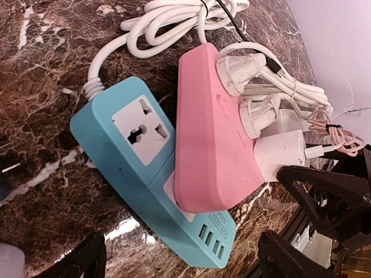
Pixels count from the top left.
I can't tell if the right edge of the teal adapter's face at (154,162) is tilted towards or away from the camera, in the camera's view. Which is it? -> away from the camera
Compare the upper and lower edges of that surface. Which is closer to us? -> the lower edge
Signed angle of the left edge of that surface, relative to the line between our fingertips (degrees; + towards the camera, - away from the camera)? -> 49
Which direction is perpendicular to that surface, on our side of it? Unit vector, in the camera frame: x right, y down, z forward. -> (0.76, -0.26, -0.60)
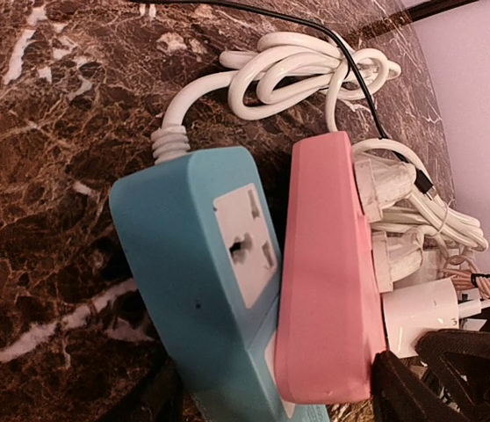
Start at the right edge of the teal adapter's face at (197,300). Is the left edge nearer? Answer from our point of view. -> nope
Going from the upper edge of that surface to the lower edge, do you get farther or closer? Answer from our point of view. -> farther
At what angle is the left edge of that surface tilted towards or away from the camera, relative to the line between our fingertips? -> 7° away from the camera
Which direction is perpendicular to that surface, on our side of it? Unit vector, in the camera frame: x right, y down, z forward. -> (-0.23, 0.16, -0.96)
